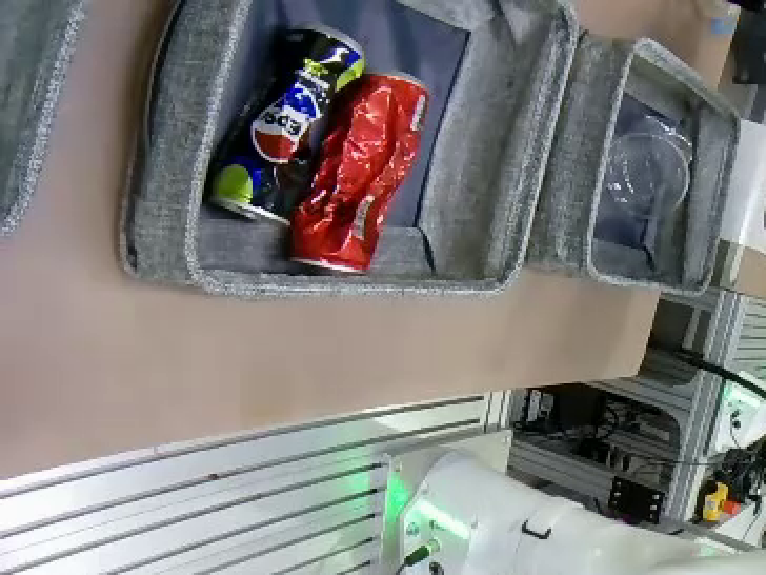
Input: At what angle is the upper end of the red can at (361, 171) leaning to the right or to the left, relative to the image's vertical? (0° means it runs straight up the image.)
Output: 22° to the right
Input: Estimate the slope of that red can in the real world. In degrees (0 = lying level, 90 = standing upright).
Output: 2°
